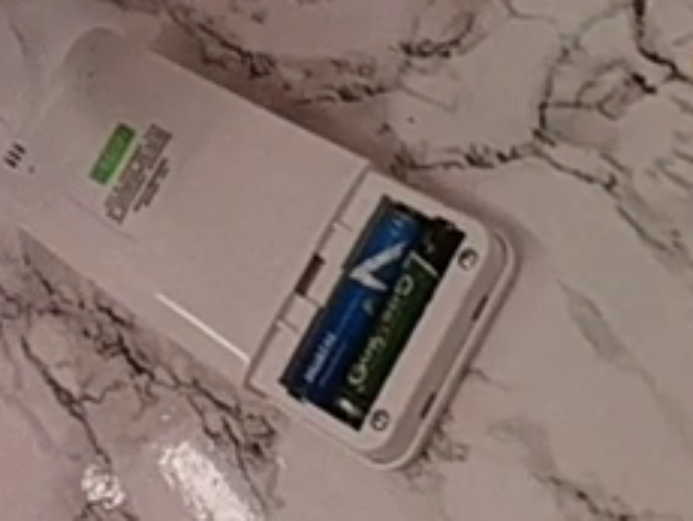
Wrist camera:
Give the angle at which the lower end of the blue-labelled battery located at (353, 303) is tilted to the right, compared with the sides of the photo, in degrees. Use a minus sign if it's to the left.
-29
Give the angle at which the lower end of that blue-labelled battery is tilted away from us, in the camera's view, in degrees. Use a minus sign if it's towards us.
-3
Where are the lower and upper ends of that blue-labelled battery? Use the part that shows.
(302, 398) and (406, 209)
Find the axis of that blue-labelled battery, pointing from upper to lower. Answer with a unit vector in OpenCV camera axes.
[-0.50, 0.86, -0.09]
